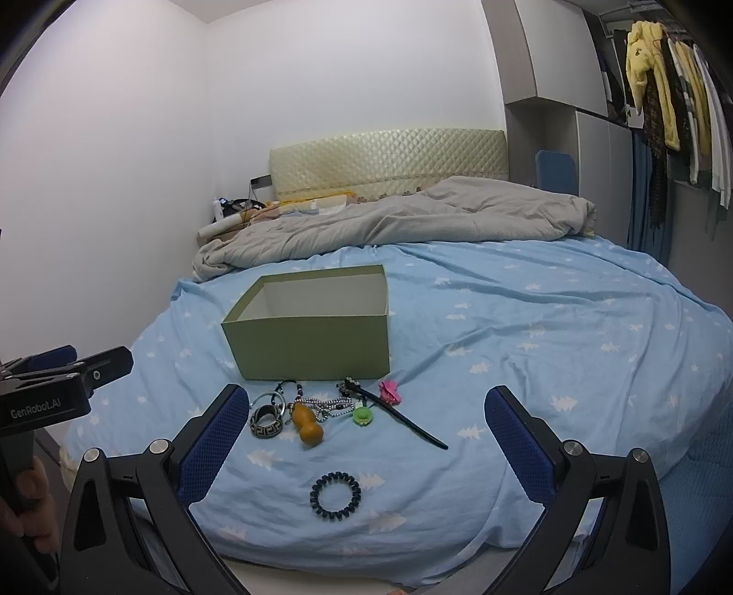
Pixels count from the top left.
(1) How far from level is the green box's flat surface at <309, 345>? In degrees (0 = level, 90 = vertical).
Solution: 86°.
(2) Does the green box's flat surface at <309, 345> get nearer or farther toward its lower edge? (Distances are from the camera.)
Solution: Farther.
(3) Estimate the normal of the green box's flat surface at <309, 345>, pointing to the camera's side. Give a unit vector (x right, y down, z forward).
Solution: (-0.05, 0.40, -0.91)
